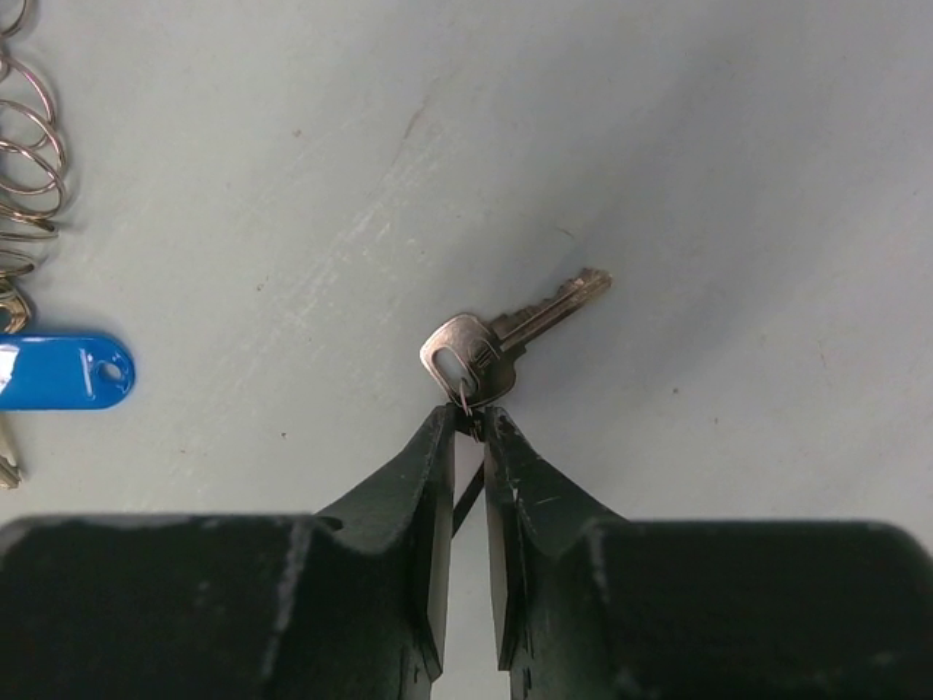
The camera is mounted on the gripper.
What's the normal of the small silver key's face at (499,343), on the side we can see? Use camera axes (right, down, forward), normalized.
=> x=-0.17, y=0.11, z=-0.98
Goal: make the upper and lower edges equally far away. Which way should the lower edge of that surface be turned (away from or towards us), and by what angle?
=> Turn it 6 degrees towards us
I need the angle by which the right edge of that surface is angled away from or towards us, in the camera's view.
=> 7 degrees towards
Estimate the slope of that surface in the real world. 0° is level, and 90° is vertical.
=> 12 degrees
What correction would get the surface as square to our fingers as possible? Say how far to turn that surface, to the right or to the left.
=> Turn it 12 degrees right
